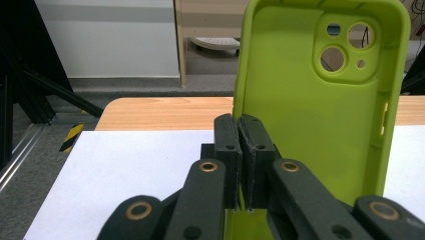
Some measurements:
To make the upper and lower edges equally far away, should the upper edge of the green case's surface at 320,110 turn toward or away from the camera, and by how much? Turn it away from the camera by 2°
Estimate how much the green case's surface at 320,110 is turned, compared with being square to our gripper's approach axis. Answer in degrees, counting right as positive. -1
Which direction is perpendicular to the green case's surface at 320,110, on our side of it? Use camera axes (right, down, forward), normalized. x=-0.01, y=0.07, z=-1.00
